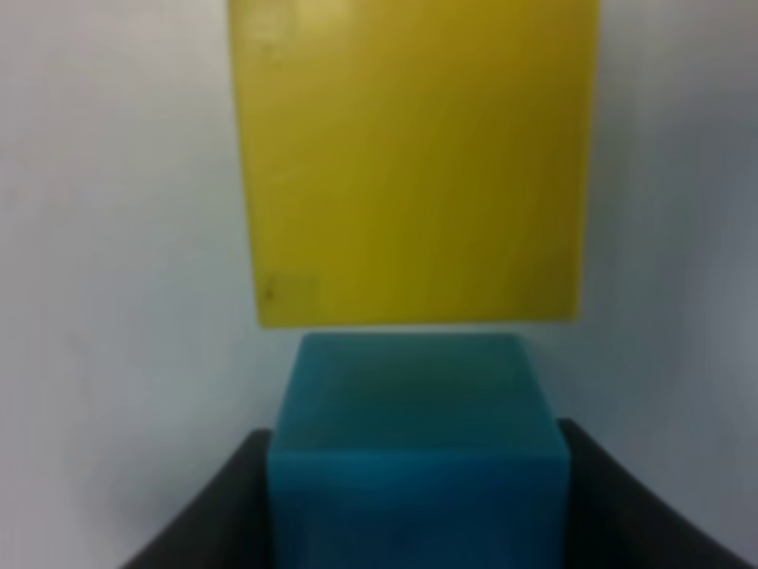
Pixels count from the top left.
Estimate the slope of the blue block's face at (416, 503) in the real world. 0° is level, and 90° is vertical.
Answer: 2 degrees
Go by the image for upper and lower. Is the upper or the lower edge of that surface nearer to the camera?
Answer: the upper edge
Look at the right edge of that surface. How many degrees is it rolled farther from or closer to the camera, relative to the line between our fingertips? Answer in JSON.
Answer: {"direction": "closer", "degrees": 1}
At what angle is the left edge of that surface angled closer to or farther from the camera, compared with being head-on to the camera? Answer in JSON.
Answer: {"direction": "closer", "degrees": 4}
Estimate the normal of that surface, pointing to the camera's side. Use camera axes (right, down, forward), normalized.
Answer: x=0.02, y=0.29, z=-0.96
